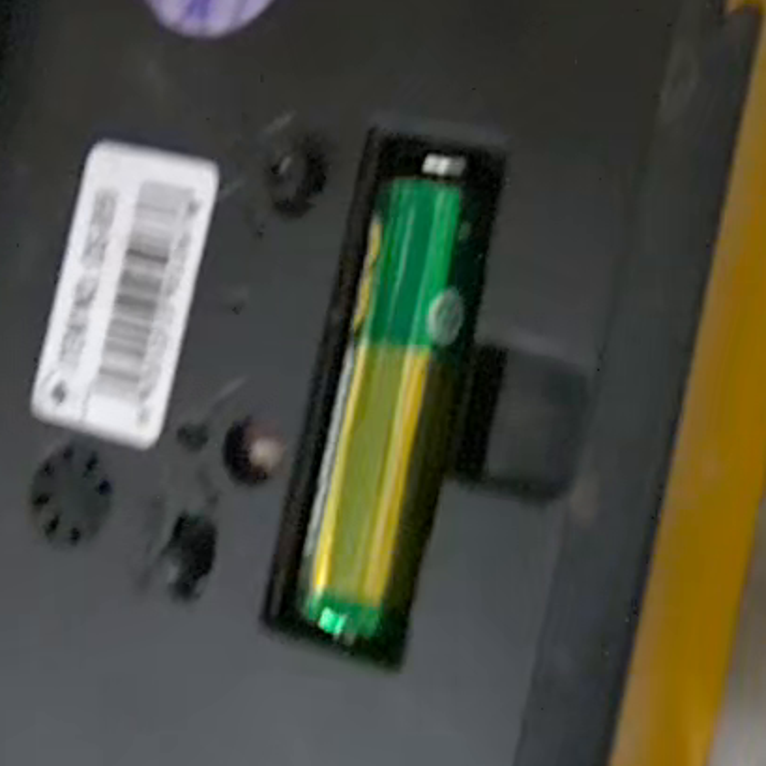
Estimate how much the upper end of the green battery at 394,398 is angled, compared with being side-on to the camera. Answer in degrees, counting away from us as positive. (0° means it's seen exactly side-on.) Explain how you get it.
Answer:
Ends: upper 441,150; lower 346,649
Axis, lower to upper (right, down, forward): [0.20, -0.98, 0.05]
Result: 2
